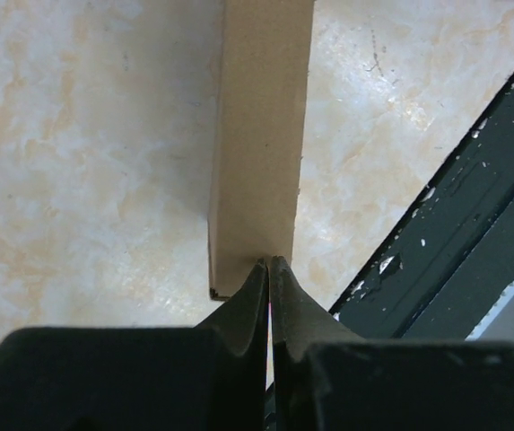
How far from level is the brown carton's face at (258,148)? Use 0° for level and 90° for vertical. 6°.
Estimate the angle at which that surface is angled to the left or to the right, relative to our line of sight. To the right by 1°.
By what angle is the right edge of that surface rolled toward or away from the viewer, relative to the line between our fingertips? Away from the viewer by 3°.
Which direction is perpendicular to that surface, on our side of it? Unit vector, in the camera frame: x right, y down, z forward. x=0.01, y=0.24, z=-0.97
